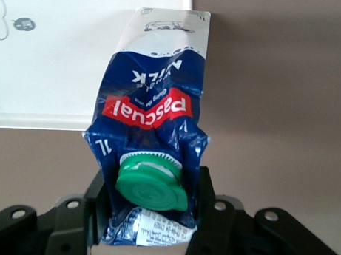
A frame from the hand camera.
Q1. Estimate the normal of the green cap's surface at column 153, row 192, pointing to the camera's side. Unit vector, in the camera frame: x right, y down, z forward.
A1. (-0.16, 0.70, -0.70)

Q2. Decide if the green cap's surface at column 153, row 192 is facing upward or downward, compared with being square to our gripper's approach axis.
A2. Downward.

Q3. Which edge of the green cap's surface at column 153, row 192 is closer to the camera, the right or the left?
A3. The right edge.

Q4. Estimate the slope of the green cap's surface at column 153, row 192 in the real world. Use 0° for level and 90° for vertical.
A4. 12 degrees.

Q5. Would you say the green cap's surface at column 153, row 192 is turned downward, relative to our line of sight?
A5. Yep.

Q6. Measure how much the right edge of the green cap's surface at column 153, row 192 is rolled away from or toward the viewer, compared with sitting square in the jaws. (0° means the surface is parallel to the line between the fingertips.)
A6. 9 degrees toward the viewer.

